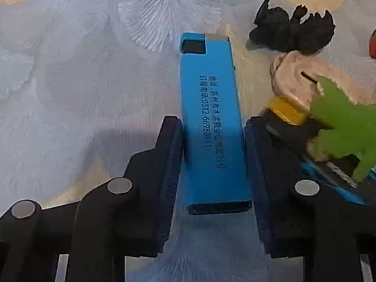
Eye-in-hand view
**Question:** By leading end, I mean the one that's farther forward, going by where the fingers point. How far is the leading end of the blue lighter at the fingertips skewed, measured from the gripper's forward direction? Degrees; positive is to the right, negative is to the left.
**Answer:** -3

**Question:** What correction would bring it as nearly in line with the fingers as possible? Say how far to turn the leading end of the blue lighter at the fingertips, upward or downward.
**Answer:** turn it 36° down

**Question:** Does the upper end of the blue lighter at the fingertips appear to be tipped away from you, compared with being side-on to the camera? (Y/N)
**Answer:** Y

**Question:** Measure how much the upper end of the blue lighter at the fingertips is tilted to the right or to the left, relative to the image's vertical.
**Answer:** 3° left

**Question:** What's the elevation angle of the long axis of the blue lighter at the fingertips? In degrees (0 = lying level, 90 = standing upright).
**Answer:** 2°

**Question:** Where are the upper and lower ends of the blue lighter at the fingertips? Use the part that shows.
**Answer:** 206,31 and 215,213

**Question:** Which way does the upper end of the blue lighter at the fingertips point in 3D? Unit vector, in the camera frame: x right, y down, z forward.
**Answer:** (-0.01, -0.93, 0.36)

